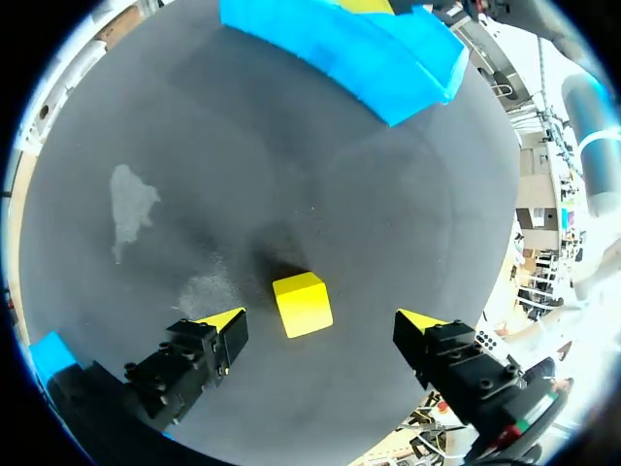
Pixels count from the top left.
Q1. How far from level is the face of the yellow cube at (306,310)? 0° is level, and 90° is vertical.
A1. 1 degree

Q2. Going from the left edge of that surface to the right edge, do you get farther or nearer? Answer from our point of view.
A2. farther

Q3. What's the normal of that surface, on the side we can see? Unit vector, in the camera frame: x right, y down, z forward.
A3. [0.24, 0.01, -0.97]

